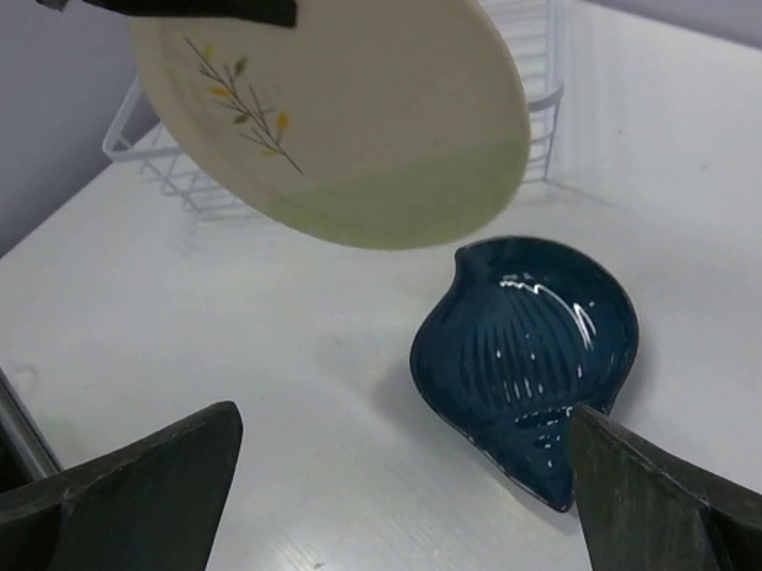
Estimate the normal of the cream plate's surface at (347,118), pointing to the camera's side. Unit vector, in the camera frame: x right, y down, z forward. (-0.22, 0.78, -0.58)
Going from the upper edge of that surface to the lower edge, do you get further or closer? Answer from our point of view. Further.
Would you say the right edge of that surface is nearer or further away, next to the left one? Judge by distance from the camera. Nearer.
